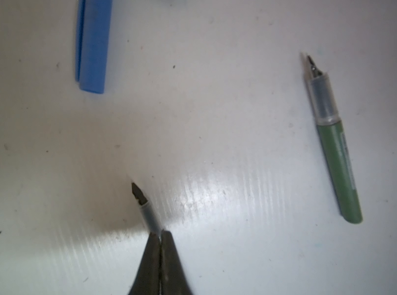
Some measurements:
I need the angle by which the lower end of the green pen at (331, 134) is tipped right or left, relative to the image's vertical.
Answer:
right by 14 degrees
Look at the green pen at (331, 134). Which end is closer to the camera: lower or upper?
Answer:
the upper end
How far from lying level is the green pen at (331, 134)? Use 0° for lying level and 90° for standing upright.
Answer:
0 degrees
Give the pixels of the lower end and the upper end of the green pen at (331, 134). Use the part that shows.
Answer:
(353, 223) and (312, 53)
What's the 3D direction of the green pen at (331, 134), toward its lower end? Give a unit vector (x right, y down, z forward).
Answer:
[0.37, 0.89, 0.27]
